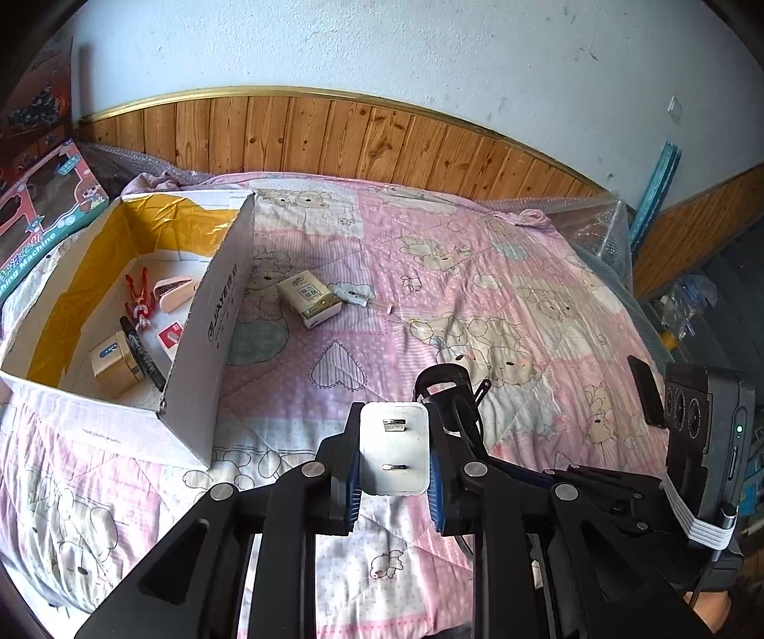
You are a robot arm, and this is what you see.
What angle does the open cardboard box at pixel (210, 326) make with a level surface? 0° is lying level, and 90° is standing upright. 3 deg
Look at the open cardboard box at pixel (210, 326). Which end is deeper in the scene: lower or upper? the upper end
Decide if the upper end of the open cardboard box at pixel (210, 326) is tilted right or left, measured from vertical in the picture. right
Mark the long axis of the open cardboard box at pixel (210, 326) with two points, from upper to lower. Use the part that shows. (262, 197) and (182, 461)
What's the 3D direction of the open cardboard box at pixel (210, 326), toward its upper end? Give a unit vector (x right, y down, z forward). [-0.09, -0.77, 0.63]
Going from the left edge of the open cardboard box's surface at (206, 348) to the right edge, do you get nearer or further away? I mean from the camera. further away
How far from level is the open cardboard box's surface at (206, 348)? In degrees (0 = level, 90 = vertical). 90 deg
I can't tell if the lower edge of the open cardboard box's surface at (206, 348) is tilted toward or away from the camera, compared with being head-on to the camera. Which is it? away from the camera
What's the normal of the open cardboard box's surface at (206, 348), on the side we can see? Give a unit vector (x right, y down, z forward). [0.97, 0.08, 0.24]
